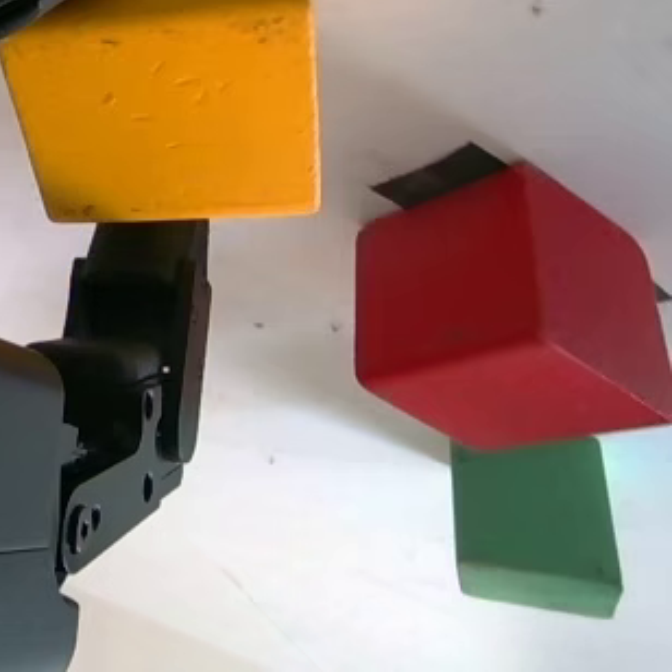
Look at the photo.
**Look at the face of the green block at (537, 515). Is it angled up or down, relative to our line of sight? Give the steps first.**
Normal (right, down, forward): (-0.05, -0.44, -0.90)
Result: up

